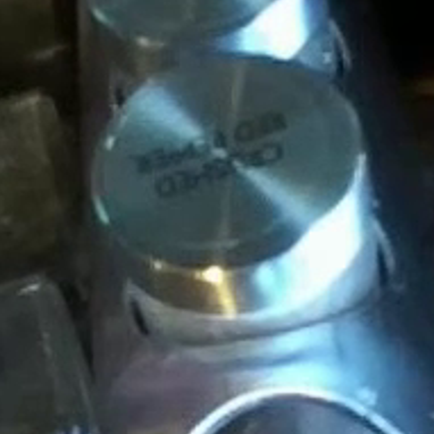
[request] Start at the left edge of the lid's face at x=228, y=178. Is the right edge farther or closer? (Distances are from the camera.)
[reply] closer
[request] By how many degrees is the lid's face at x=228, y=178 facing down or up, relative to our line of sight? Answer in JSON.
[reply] {"direction": "up", "degrees": 45}
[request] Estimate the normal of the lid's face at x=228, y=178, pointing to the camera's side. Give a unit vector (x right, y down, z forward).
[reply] [-0.26, -0.66, -0.70]
